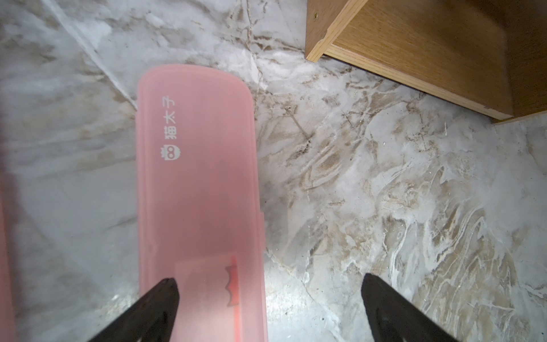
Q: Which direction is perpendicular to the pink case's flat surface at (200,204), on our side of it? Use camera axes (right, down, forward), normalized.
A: (0.37, -0.11, -0.92)
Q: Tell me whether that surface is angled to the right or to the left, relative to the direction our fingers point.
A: Right
